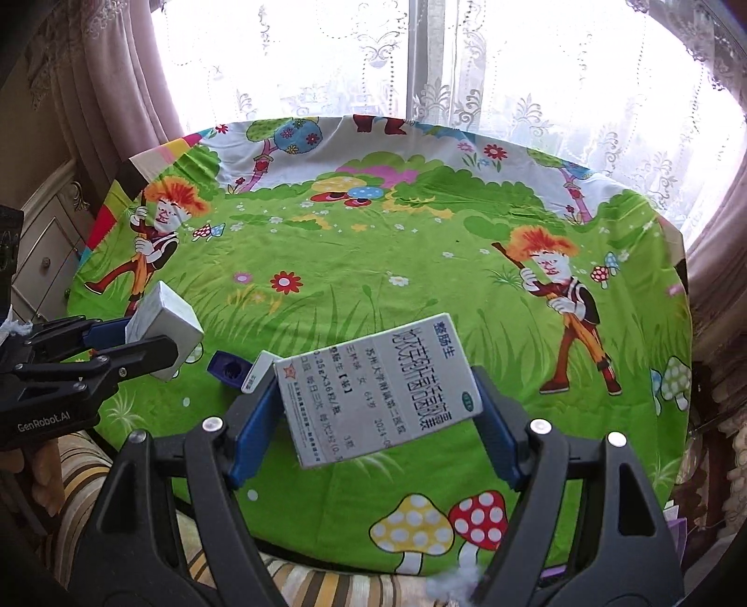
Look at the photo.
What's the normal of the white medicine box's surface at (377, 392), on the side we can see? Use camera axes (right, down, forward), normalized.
[-0.03, -0.37, -0.93]

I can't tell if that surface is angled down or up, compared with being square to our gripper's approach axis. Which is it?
Up.

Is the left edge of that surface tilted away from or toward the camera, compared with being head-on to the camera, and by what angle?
1 deg away from the camera.

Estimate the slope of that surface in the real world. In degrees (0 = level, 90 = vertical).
14 deg.

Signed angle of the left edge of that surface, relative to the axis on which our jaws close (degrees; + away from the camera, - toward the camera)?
1

